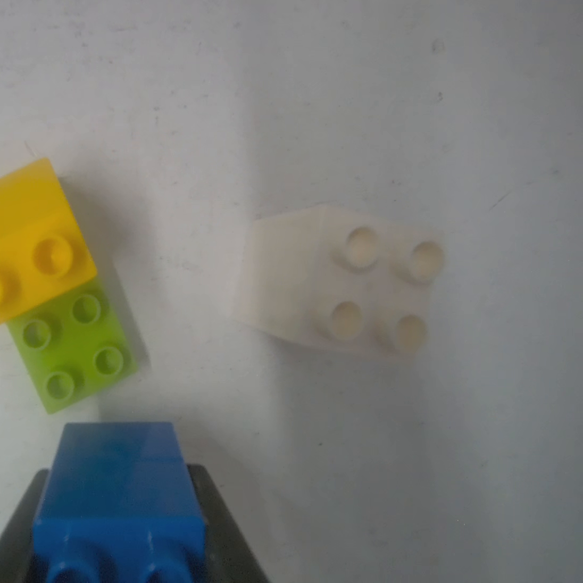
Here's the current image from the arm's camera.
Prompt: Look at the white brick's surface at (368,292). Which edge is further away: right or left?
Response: The right edge.

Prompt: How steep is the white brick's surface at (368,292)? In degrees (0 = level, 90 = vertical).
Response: 3 degrees.

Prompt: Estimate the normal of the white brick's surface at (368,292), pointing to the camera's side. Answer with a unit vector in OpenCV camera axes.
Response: x=0.57, y=0.06, z=-0.82

